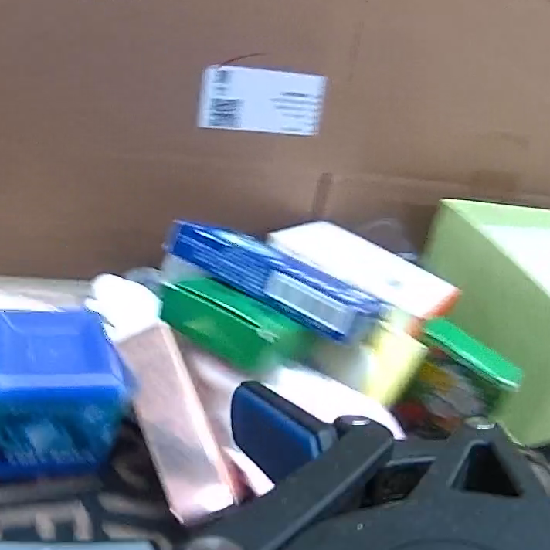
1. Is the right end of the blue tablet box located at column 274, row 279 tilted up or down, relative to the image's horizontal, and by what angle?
27 deg down.
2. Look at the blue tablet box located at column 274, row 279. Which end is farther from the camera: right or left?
Left.
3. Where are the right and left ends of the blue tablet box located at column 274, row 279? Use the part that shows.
column 376, row 331 and column 171, row 228
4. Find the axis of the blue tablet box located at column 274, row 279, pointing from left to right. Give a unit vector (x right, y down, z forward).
[0.83, 0.40, -0.39]
